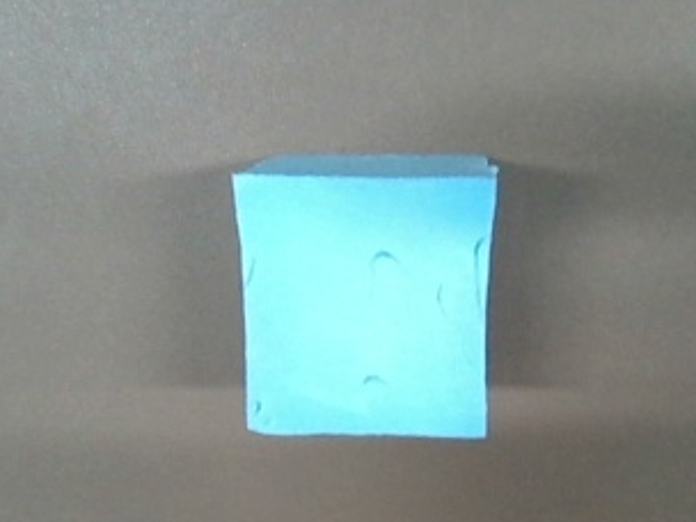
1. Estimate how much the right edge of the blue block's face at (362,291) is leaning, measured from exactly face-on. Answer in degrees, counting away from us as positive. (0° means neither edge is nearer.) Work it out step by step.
Normal (right, down, forward): (-0.06, 0.13, -0.99)
Result: -2
